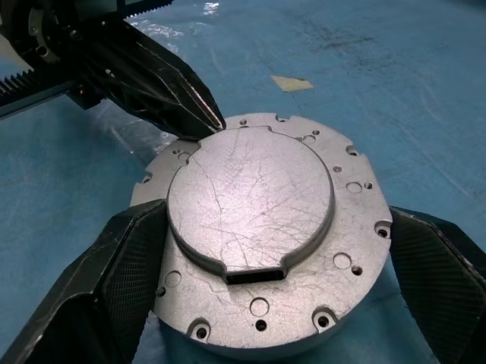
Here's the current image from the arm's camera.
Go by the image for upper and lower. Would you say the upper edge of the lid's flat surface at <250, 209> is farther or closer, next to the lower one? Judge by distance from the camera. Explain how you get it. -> Normal (right, down, forward): x=-0.13, y=-0.65, z=-0.75
Result: farther
